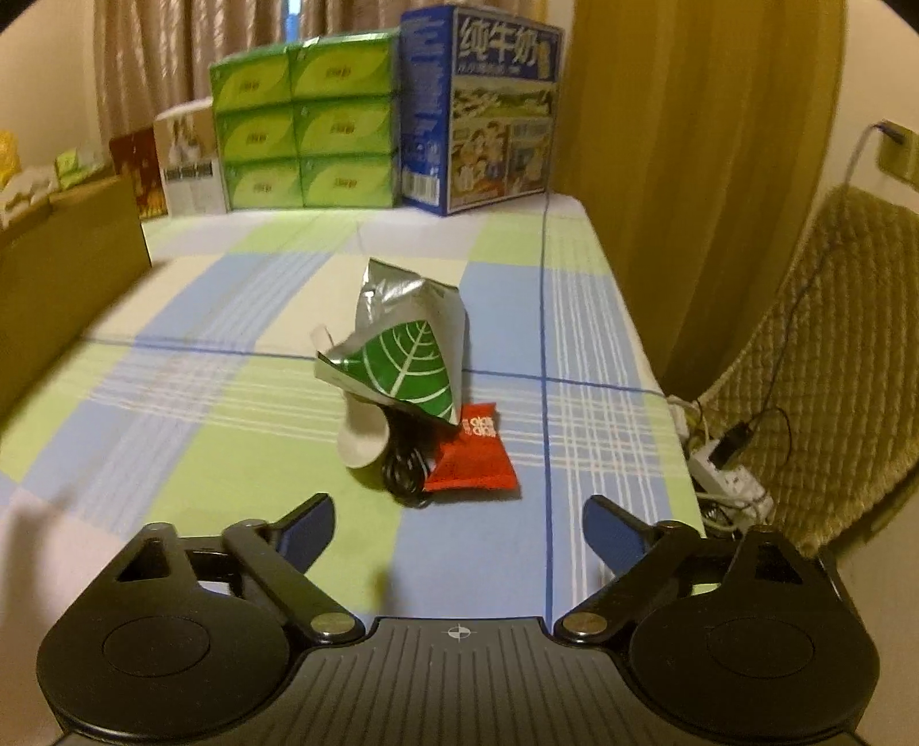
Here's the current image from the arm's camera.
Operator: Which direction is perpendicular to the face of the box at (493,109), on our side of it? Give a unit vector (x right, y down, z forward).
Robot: x=0.69, y=0.49, z=-0.53
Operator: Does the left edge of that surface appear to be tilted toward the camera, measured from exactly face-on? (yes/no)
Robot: Yes
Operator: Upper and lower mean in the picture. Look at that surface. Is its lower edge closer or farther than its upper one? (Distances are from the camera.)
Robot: Farther
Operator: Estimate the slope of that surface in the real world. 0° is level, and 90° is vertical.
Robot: 90 degrees
